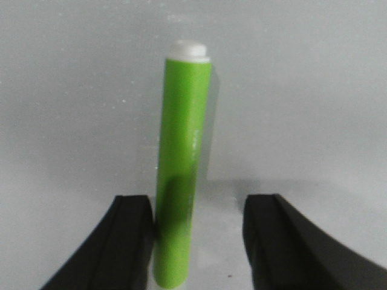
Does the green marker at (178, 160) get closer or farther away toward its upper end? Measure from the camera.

Closer

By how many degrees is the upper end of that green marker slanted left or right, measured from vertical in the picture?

Right by 5 degrees

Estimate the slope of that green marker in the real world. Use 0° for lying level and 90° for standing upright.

1 degree

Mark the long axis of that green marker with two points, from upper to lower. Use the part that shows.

(189, 40) and (167, 288)

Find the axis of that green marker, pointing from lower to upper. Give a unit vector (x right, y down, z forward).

x=0.10, y=-0.92, z=-0.37

